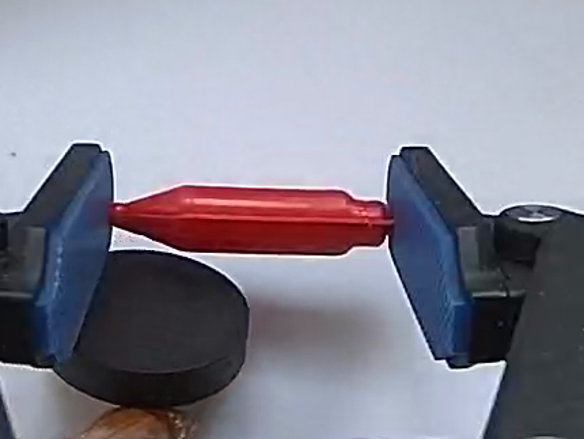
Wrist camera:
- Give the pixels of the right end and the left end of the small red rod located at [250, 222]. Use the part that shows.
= [390, 224] and [110, 216]
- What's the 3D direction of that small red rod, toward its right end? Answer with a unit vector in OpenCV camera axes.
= (1.00, 0.02, -0.05)
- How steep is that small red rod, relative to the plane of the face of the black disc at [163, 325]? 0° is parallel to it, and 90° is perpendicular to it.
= 10°
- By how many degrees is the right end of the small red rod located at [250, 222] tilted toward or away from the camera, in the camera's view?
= toward by 5°
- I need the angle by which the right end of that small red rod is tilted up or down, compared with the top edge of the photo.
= down by 2°
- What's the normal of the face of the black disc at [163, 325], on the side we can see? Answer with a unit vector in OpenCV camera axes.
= (0.16, -0.77, -0.62)
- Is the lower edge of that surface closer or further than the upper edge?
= closer
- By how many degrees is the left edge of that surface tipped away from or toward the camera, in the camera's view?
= toward by 8°
